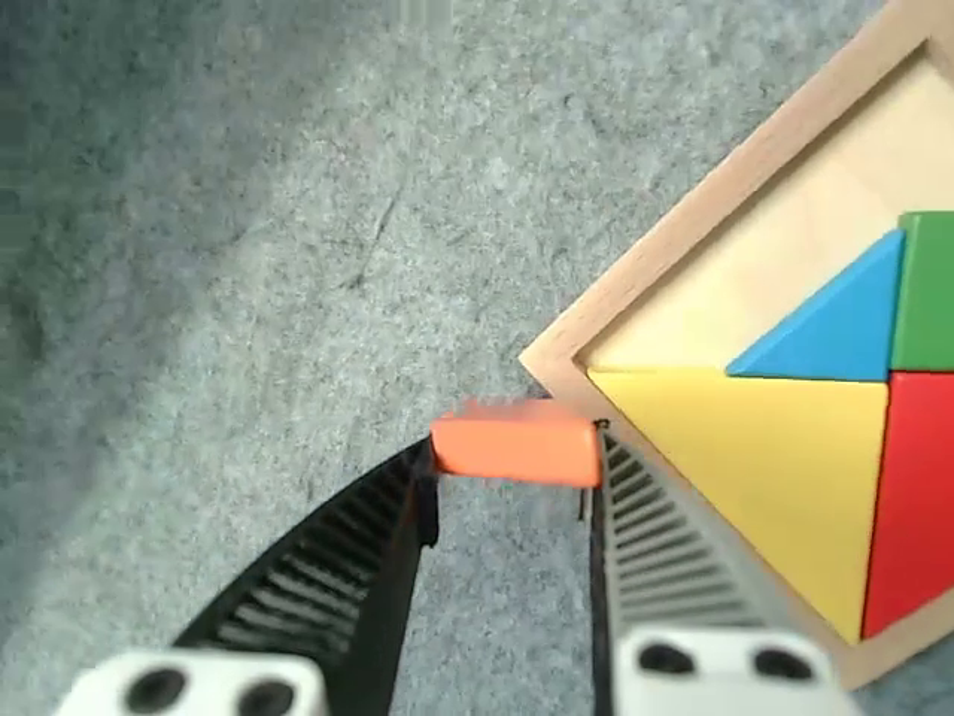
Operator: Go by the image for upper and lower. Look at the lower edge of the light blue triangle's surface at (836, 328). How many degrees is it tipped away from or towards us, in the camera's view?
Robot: away by 9°
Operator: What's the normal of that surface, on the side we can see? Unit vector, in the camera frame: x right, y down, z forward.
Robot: (-0.24, 0.19, -0.95)
